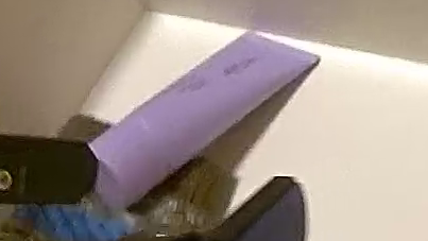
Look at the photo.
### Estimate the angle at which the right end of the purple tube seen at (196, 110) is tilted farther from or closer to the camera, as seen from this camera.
farther from the camera by 30 degrees

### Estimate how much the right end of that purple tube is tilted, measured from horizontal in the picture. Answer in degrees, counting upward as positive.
37

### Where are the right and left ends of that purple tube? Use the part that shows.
(300, 33) and (93, 188)

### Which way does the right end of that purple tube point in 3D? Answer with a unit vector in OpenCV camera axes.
[0.69, -0.53, 0.50]

